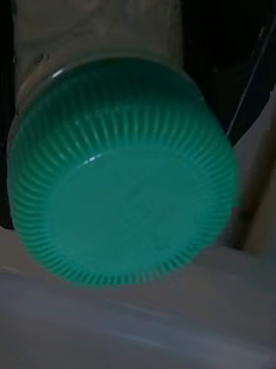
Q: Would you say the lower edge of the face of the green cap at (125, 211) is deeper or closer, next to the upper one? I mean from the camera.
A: Deeper
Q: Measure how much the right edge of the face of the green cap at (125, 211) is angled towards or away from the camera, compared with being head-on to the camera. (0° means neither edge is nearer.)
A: Away by 16 degrees
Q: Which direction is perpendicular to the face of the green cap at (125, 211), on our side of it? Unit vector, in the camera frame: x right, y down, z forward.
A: [0.24, 0.54, -0.81]
